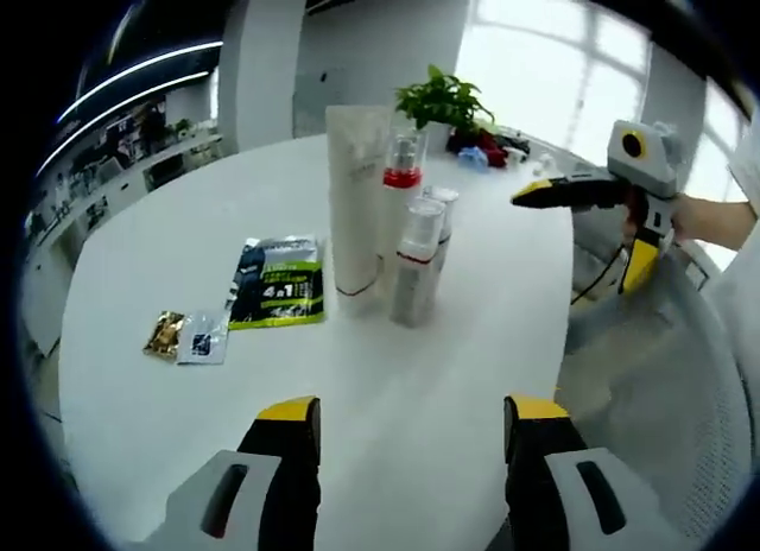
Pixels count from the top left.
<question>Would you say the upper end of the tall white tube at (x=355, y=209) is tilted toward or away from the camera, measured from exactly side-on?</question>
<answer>Toward the camera</answer>
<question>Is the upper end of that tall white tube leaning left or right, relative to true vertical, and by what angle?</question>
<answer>Left by 1 deg</answer>
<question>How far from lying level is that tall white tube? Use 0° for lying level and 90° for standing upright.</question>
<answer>88 deg</answer>
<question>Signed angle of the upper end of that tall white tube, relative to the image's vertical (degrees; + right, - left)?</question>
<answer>0</answer>
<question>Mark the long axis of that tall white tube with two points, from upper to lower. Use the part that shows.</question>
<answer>(x=359, y=105) and (x=357, y=314)</answer>
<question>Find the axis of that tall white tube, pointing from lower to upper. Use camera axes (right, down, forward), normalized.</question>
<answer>[0.04, -0.77, -0.64]</answer>
